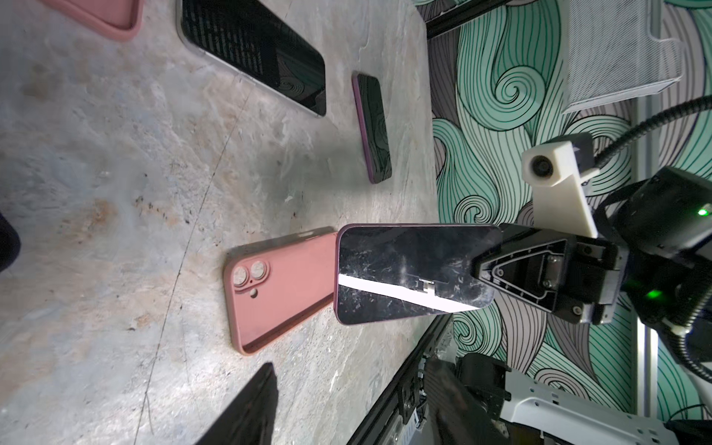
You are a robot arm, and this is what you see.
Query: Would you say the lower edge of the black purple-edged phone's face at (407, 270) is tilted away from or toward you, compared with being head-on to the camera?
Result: away
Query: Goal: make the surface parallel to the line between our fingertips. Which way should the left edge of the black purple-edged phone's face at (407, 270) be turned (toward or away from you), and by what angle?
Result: turn it 18 degrees away from me
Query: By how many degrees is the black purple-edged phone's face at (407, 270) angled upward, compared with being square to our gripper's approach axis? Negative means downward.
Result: 18
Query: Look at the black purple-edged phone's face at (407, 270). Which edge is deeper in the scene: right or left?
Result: right
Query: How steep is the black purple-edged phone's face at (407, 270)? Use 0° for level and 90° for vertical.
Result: 38 degrees
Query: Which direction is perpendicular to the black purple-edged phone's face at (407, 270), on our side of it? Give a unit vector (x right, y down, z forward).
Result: x=0.34, y=0.12, z=-0.93
